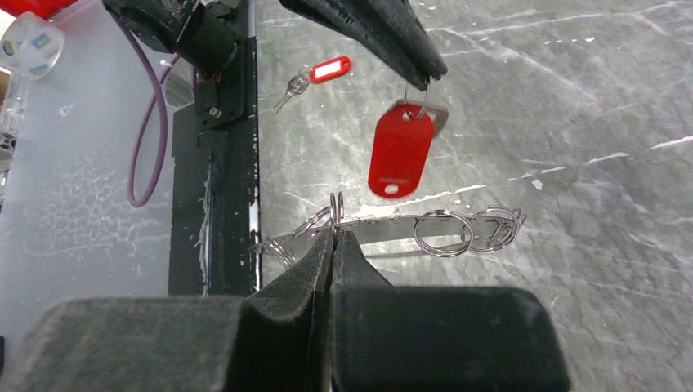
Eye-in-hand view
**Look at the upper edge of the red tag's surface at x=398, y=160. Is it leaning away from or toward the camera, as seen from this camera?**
toward the camera

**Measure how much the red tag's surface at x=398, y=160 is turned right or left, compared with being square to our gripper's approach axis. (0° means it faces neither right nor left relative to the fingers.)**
9° left

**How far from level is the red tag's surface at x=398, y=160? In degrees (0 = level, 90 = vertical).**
61°

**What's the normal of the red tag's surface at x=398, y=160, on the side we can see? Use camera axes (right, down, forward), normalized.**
x=-0.18, y=0.70, z=-0.69

